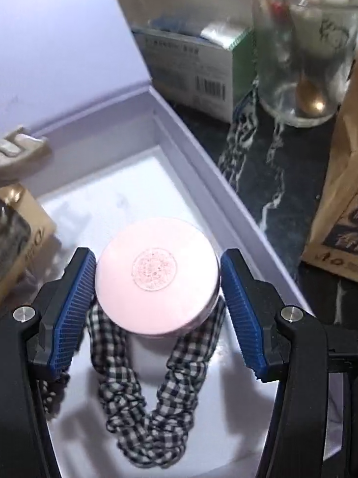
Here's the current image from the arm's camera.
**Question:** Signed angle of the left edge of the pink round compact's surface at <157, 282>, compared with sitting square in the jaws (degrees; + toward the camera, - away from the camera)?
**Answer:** -14

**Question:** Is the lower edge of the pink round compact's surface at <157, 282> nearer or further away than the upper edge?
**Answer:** nearer

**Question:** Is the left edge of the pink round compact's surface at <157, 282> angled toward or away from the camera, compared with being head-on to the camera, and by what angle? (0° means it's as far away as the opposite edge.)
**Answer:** away by 14°

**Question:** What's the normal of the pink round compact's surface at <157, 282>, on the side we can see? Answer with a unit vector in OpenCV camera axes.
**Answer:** [-0.18, -0.39, -0.90]

